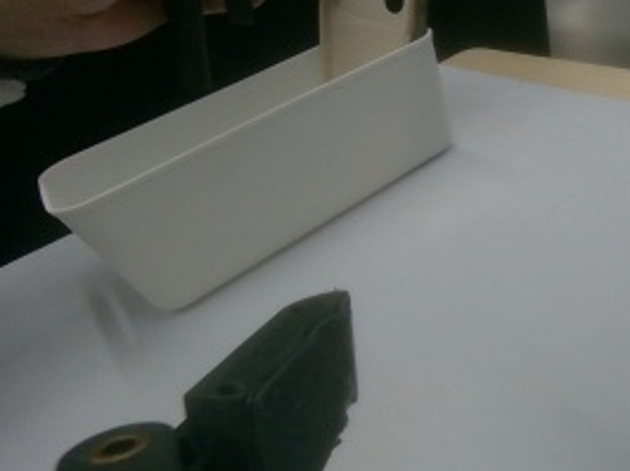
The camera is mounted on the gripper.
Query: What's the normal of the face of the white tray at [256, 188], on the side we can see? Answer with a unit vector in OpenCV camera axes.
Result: (0.40, 0.37, -0.84)
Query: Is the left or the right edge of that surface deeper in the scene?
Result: Right
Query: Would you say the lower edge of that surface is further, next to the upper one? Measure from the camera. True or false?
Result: True
